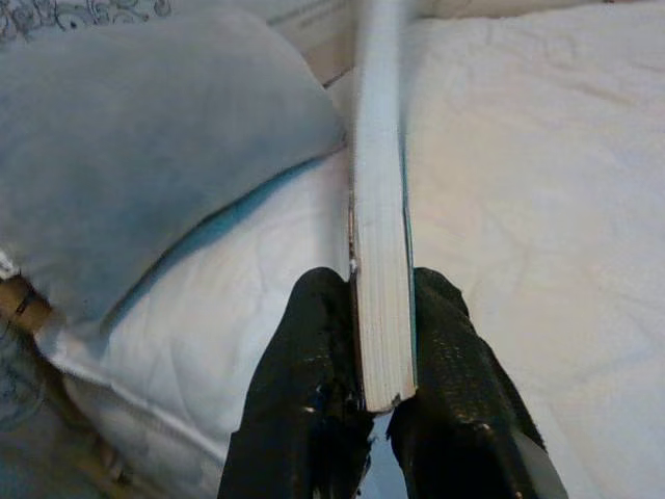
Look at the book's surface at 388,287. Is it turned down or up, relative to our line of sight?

up

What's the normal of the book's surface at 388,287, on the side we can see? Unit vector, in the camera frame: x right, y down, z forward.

[-0.02, -0.38, -0.92]

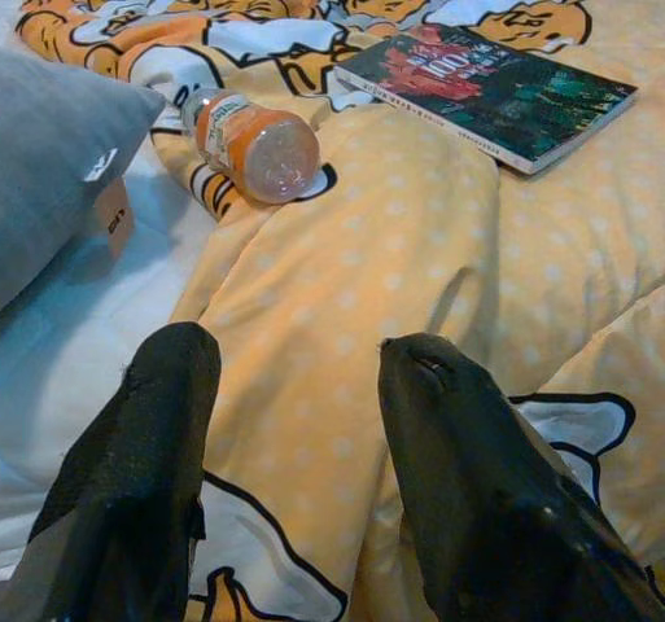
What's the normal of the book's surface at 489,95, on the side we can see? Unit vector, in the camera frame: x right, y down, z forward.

[0.03, -0.63, -0.77]

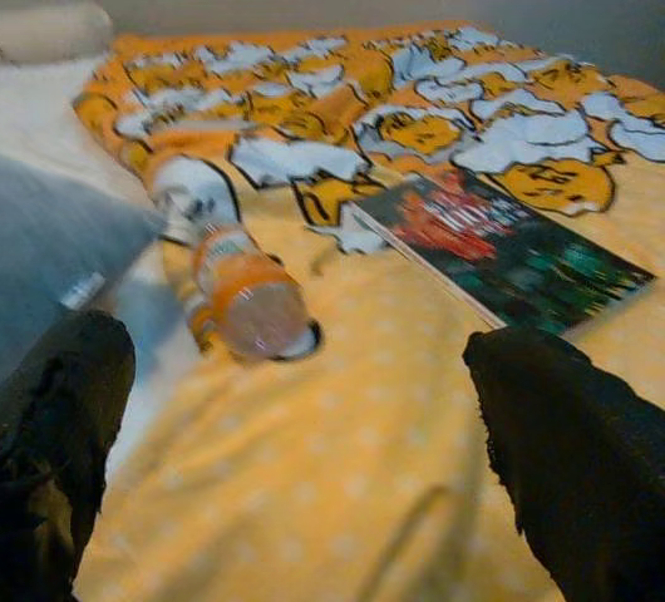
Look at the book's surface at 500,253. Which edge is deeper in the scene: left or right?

the right edge

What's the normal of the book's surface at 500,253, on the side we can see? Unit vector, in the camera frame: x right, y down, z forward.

[0.09, -0.73, -0.68]

